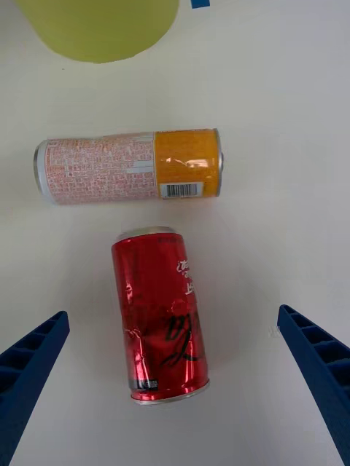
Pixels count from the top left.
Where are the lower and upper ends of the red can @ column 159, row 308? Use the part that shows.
column 172, row 400 and column 147, row 228

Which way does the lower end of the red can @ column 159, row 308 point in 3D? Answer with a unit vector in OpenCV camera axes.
x=0.16, y=0.96, z=-0.25

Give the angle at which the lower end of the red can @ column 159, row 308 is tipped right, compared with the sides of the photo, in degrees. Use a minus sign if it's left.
8

